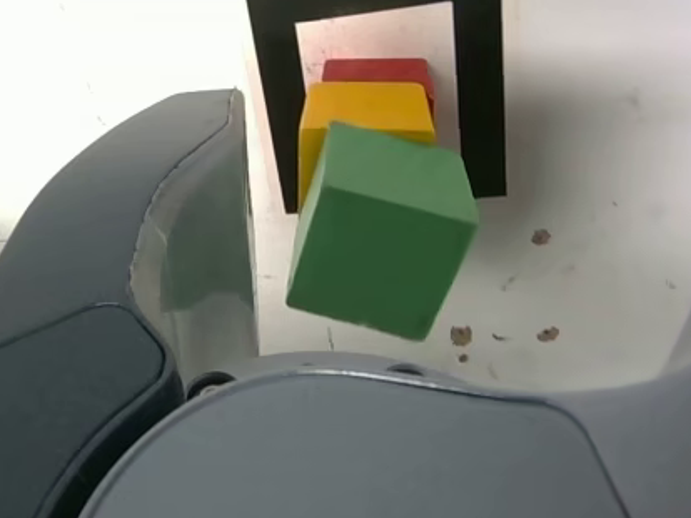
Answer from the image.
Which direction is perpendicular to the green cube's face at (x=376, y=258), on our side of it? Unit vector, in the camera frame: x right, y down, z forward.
[-0.08, 0.61, -0.79]
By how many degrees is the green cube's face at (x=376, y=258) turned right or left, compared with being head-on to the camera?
Left by 3 degrees.
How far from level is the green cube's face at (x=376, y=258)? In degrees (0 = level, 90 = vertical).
4 degrees.
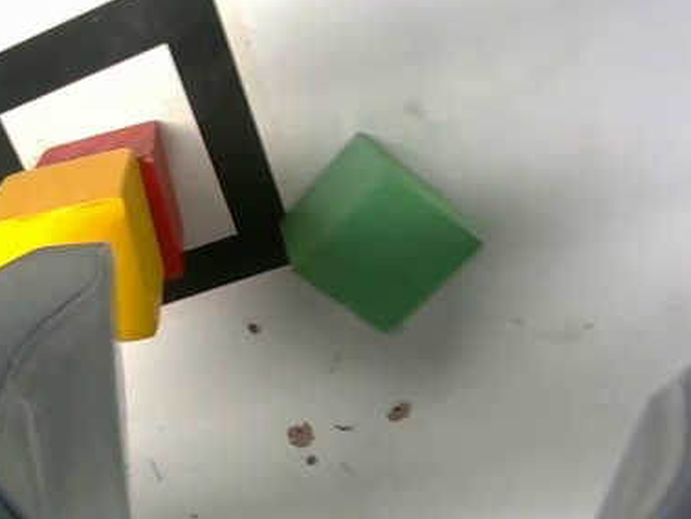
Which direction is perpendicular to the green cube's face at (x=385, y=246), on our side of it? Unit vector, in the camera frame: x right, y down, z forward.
[0.18, 0.40, -0.90]
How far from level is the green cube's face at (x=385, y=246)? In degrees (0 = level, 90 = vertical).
1 degree.
